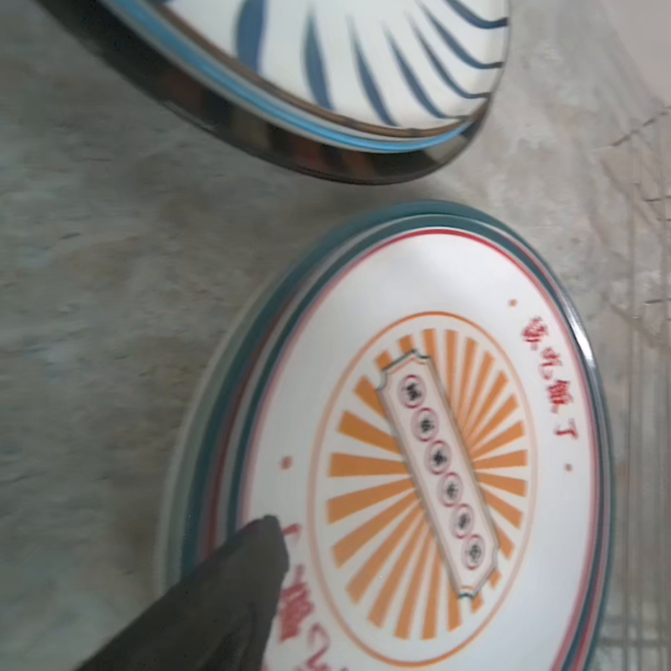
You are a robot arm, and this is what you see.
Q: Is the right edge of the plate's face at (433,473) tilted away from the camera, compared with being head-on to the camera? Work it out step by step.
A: Normal (right, down, forward): [0.53, -0.11, -0.84]
Result: yes
